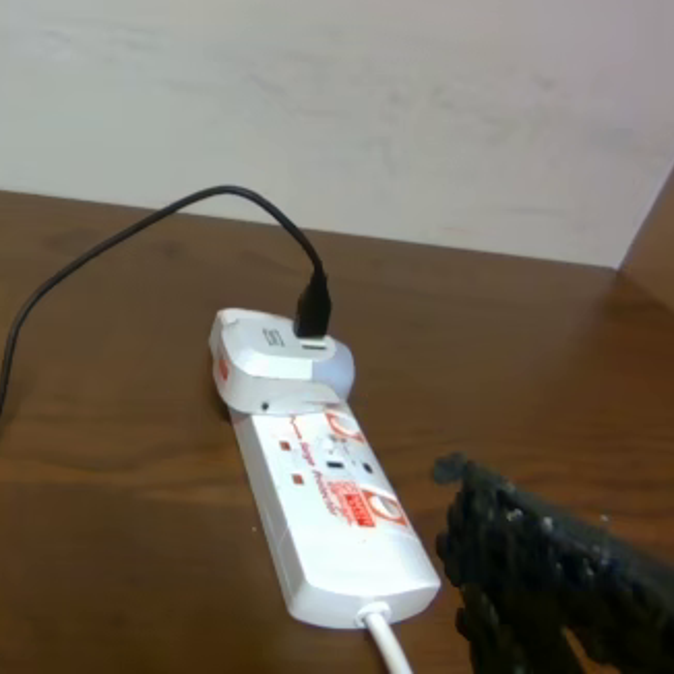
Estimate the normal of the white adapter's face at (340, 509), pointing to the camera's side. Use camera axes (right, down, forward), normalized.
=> (0.26, -0.81, -0.52)
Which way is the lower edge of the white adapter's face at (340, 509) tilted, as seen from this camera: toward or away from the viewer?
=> Toward.
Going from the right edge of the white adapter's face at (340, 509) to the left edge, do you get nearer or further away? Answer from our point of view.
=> Nearer.
